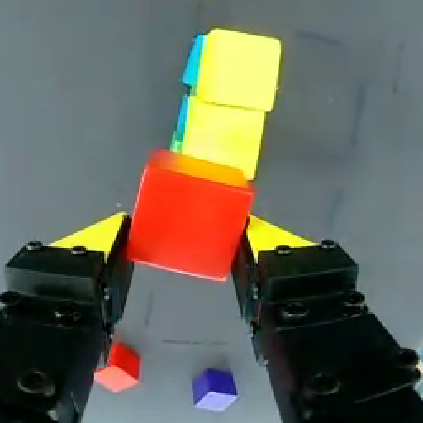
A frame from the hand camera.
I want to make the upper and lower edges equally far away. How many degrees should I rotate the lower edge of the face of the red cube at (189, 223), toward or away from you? turn it toward me by 22 deg
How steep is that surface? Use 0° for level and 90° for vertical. 5 deg
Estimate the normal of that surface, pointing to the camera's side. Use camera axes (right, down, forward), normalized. x=0.06, y=0.34, z=-0.94
